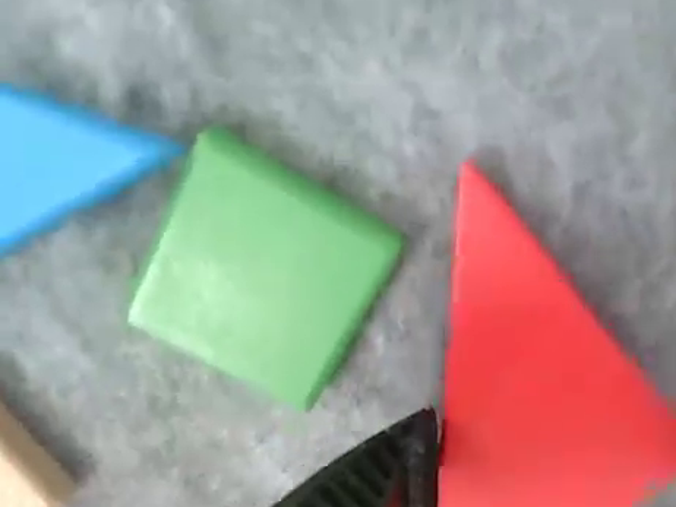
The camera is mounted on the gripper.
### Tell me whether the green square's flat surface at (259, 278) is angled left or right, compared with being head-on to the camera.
Left.

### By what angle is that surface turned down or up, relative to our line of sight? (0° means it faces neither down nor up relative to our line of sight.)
16 degrees down.

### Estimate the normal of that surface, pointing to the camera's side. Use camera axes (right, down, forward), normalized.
(-0.19, 0.22, -0.96)

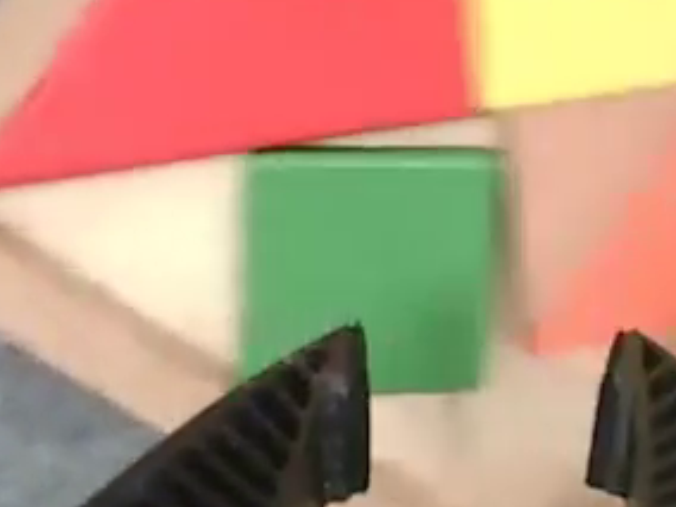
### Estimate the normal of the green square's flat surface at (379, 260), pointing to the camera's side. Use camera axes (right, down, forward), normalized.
(0.08, 0.30, -0.95)

